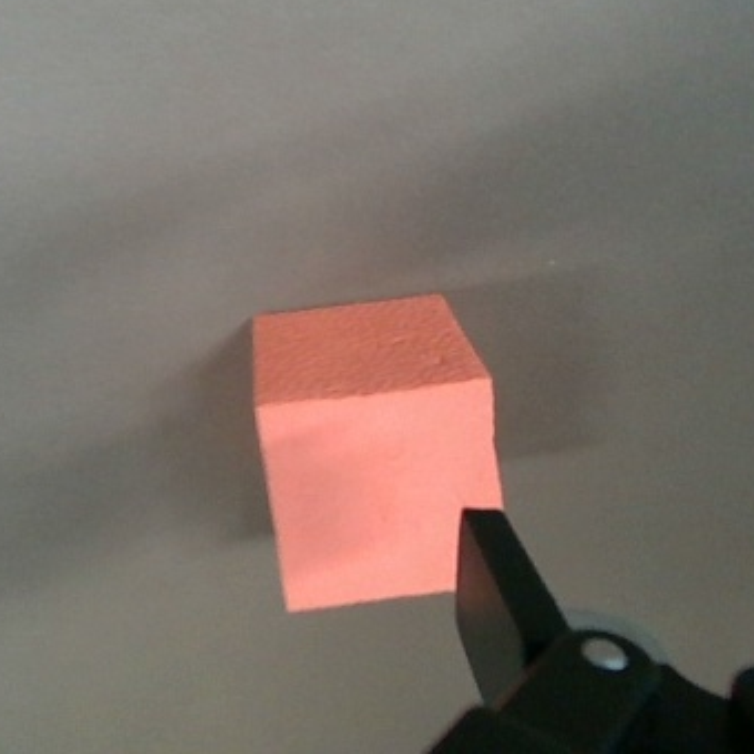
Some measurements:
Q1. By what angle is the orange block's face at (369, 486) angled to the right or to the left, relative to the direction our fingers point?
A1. To the left by 2 degrees

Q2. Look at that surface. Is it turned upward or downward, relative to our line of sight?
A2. Downward

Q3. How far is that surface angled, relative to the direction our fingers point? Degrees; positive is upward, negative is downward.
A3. -9

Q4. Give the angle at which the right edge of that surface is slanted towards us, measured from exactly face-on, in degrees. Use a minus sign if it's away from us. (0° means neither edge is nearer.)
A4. -5

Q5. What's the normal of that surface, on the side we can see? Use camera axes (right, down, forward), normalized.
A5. (0.09, 0.40, -0.91)

